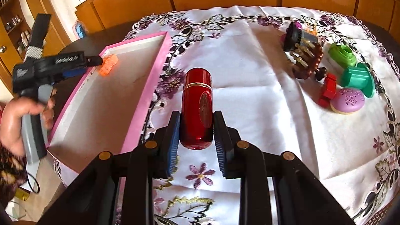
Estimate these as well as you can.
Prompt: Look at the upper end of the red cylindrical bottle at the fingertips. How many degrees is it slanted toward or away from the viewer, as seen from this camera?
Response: 28 deg away

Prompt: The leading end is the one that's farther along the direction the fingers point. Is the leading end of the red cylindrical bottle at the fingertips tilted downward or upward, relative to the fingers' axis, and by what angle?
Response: 36 deg up

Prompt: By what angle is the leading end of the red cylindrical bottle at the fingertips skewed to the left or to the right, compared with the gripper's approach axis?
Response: 4 deg right

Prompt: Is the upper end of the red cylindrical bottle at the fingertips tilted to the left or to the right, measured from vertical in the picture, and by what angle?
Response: 3 deg right

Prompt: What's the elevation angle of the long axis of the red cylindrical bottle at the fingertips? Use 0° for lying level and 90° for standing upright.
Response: 6 deg

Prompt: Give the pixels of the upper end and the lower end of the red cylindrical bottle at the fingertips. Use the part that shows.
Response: (199, 67) and (194, 149)

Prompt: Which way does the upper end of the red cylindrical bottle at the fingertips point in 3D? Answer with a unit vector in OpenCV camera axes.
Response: x=0.04, y=-0.91, z=0.42

